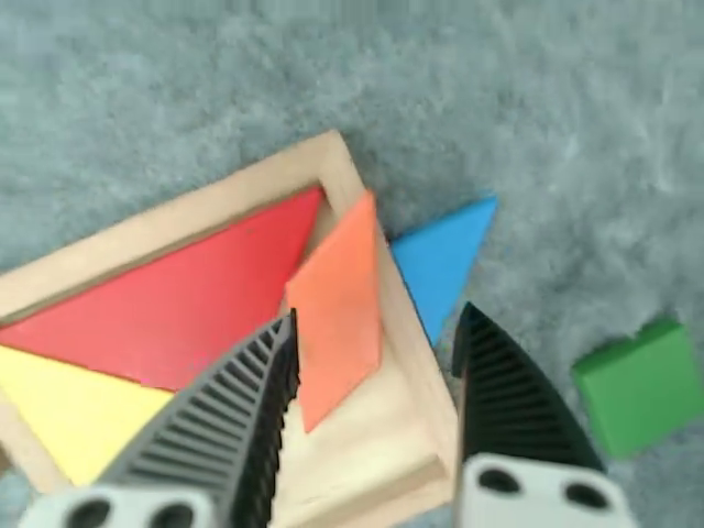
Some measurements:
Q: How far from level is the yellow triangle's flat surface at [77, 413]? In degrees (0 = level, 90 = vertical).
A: 1°.
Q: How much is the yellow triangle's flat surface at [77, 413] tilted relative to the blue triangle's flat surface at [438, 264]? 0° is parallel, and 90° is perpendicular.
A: 4°.
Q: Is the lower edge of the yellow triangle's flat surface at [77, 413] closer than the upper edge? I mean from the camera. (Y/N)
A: N
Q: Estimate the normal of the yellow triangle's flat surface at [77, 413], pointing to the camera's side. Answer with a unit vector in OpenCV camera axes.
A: x=0.08, y=0.32, z=-0.94
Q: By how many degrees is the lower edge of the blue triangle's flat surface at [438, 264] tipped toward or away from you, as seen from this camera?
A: 22° away.
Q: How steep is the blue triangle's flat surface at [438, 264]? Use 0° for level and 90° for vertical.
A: 4°.
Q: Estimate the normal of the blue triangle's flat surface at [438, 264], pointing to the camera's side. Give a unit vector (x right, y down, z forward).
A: x=0.04, y=0.36, z=-0.93
